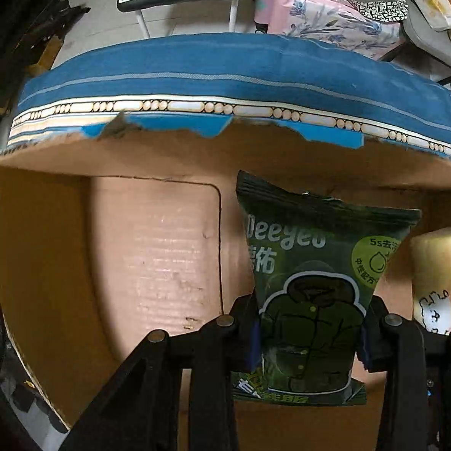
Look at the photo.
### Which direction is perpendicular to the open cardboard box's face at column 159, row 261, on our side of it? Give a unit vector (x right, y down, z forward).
(-0.03, 0.14, -0.99)

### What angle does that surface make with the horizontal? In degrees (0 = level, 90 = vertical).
1 degree

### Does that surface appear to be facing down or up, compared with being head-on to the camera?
Down

